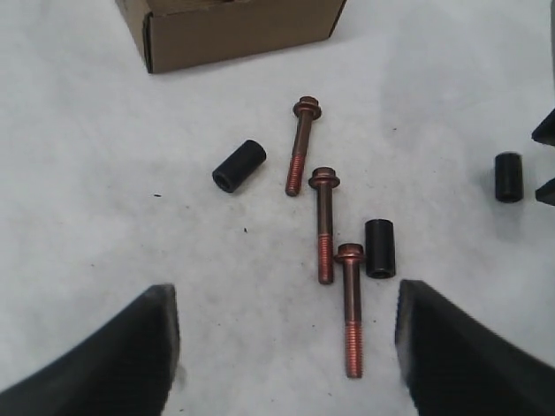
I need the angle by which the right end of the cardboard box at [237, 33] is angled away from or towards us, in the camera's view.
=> Away from us by 26 degrees
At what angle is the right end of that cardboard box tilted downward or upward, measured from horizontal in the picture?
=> Upward by 7 degrees
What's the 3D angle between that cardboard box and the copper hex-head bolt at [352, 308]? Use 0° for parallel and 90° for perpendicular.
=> 63 degrees
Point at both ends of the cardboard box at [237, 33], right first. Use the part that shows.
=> [346, 19] and [125, 47]
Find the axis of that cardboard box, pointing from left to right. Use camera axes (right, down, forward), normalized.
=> (0.86, -0.29, 0.41)
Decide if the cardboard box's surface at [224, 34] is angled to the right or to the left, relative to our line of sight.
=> To the right
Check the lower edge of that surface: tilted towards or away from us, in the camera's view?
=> Away from us
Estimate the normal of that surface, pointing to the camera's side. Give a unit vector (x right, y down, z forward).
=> (0.42, 0.87, -0.27)
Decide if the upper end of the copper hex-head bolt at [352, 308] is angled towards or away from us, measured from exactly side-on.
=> Away from us
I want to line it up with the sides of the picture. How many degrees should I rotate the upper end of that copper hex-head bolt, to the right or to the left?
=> Turn it to the right by 2 degrees
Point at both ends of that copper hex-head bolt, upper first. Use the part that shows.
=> [350, 244] and [355, 378]
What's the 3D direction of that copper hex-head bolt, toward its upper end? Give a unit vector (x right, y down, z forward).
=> (0.04, -0.93, 0.36)
